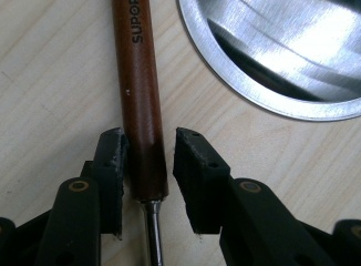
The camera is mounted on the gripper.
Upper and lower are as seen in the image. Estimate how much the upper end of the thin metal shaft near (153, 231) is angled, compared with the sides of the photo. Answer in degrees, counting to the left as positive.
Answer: 4
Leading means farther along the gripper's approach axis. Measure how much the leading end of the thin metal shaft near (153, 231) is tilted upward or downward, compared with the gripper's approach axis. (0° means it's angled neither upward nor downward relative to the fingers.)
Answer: 67 degrees upward
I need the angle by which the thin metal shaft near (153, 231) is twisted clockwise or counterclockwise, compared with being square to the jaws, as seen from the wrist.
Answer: 4 degrees counterclockwise
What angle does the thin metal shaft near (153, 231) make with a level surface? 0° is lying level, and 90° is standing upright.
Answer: 2 degrees
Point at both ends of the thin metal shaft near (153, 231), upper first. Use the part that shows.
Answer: (151, 201) and (155, 265)
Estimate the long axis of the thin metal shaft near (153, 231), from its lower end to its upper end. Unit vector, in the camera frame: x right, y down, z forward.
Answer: x=-0.08, y=-0.99, z=0.08
